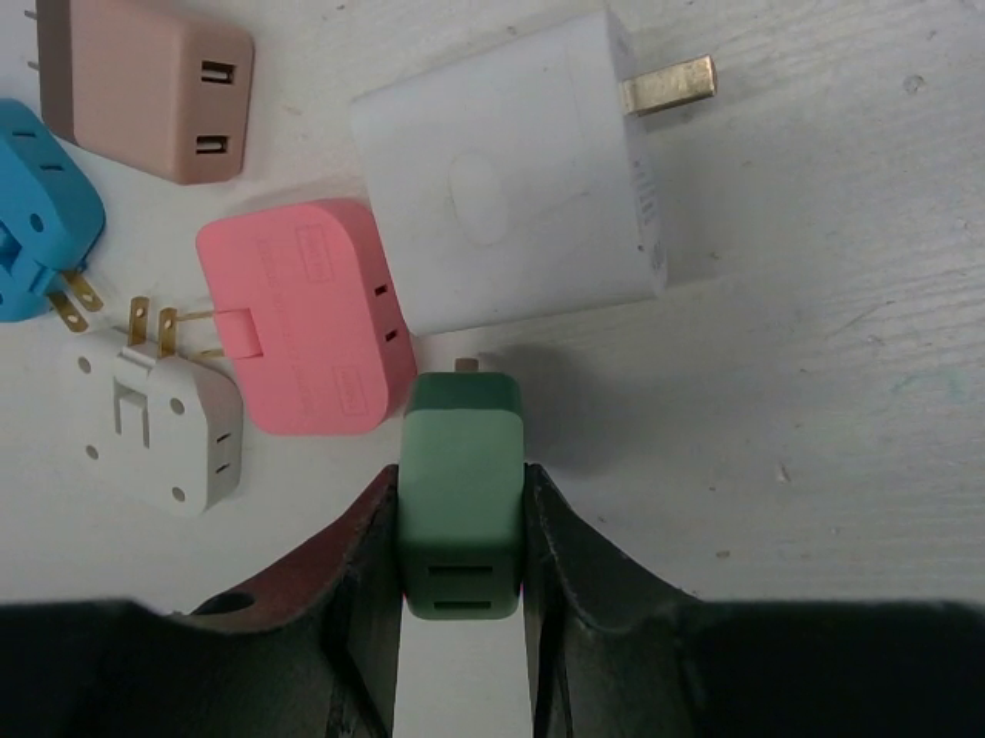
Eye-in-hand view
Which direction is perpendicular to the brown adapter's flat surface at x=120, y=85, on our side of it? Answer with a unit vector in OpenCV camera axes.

(-0.27, 0.35, -0.90)

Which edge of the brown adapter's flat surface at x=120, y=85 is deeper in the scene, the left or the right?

left

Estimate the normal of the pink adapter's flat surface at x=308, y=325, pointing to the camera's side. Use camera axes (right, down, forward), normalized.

(-0.35, 0.33, -0.88)

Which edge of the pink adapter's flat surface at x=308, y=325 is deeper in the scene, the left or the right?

left

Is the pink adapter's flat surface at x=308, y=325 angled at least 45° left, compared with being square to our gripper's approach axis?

no

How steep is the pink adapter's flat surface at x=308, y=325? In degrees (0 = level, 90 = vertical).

0°

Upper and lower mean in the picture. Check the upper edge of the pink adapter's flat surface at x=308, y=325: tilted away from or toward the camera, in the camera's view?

toward

